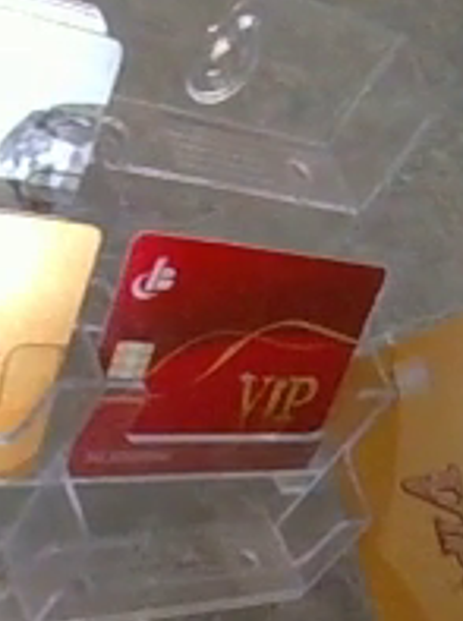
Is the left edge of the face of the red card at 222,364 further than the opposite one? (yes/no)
No.
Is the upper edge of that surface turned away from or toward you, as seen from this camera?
Toward.
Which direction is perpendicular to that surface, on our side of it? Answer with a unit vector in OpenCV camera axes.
(0.65, 0.39, -0.65)
